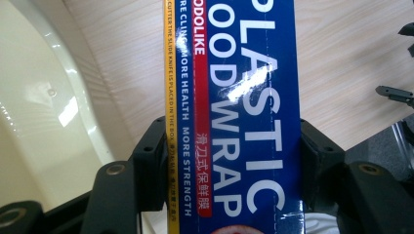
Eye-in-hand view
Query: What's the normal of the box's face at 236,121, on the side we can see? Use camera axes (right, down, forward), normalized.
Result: (0.05, -0.07, -1.00)
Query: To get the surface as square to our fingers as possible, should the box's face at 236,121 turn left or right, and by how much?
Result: turn it left by 3°
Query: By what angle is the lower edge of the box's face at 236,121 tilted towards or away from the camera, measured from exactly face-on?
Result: towards the camera by 3°
